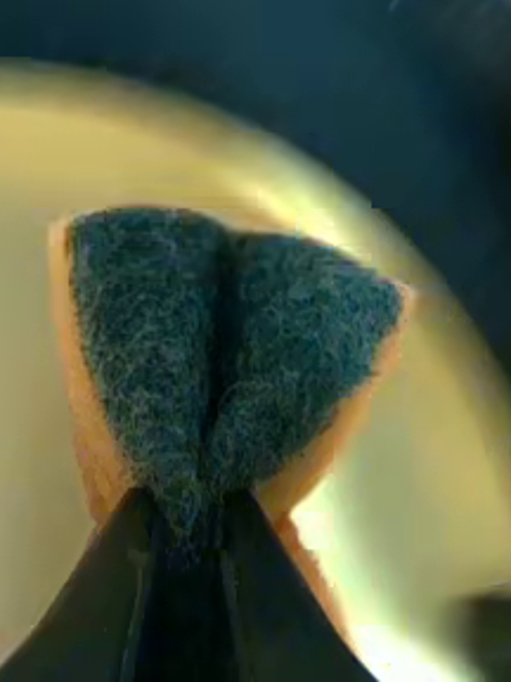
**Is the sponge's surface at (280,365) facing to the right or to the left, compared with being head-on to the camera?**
right

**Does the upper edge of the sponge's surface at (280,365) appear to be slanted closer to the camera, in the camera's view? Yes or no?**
no

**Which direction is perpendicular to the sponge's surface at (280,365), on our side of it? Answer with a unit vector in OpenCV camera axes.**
[0.22, -0.47, -0.85]

